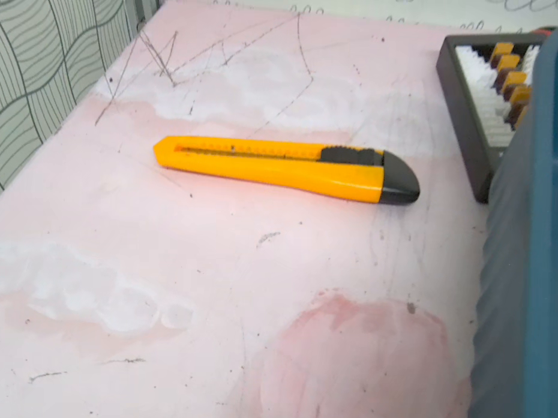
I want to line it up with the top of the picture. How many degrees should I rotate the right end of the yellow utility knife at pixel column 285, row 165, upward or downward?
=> turn it 8 deg up
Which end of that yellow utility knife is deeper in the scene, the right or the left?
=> left
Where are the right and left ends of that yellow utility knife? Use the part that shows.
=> column 421, row 185 and column 154, row 146
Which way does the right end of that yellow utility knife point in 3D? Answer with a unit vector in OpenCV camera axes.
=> [0.96, 0.17, -0.21]
